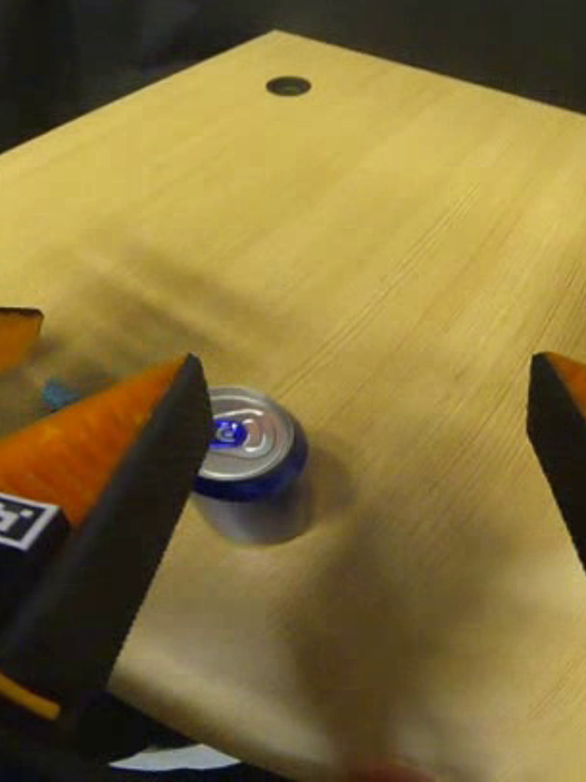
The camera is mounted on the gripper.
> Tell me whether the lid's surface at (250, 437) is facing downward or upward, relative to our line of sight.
Up
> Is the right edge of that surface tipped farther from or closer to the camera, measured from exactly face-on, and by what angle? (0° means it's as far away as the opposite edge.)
6 degrees closer
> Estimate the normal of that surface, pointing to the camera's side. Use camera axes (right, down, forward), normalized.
(-0.03, -0.42, -0.91)
